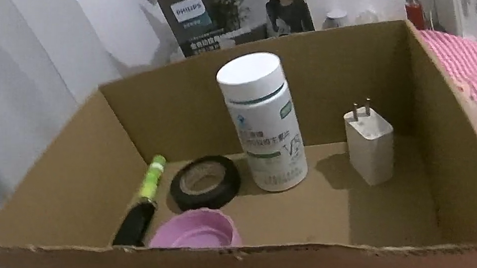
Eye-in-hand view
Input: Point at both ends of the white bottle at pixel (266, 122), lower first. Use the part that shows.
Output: (284, 190) and (243, 56)
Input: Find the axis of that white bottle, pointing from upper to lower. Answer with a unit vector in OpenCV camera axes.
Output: (0.29, 0.83, 0.48)
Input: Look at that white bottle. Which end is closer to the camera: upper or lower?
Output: The upper end.
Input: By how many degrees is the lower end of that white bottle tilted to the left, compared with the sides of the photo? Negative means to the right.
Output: -17
